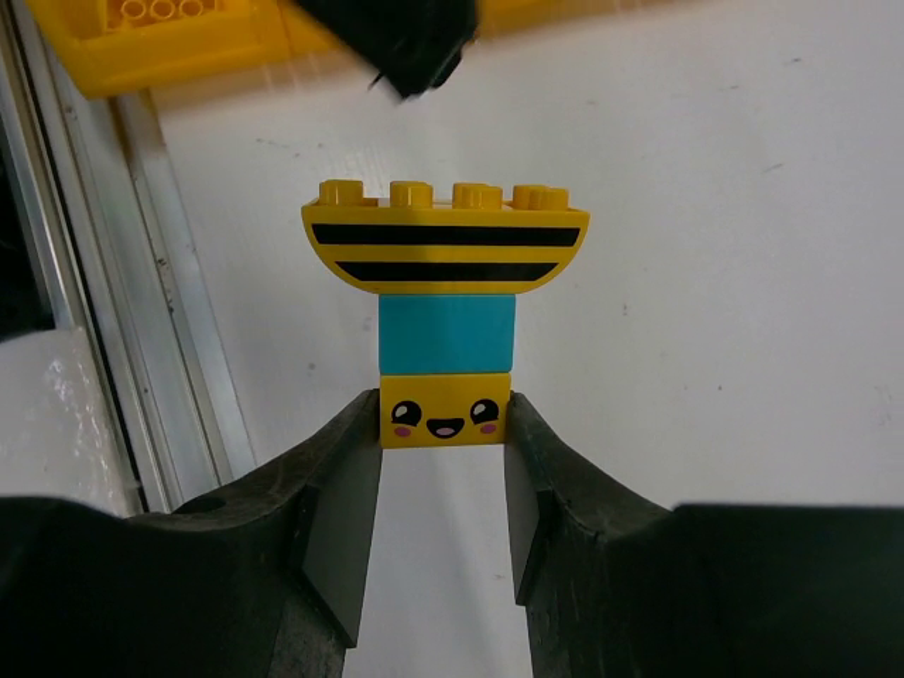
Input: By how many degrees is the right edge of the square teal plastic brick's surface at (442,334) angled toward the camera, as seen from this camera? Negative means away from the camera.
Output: -4
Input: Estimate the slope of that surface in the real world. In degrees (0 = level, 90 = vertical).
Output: 23°
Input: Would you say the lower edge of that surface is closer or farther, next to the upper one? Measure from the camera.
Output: Farther
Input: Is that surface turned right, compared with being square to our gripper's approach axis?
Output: Yes
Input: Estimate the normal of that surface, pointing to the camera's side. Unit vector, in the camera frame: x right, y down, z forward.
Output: (0.09, 0.23, -0.97)
